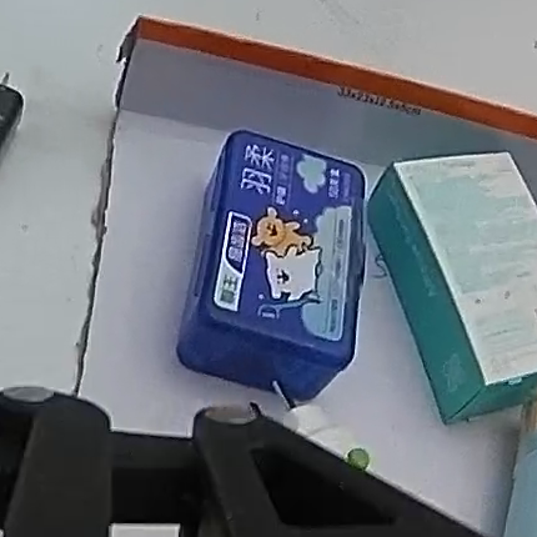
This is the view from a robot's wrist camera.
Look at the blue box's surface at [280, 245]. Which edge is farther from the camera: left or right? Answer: Right
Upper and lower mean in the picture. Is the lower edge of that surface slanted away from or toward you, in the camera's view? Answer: Toward
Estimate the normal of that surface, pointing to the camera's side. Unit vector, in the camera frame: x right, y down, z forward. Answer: (0.33, -0.54, -0.77)
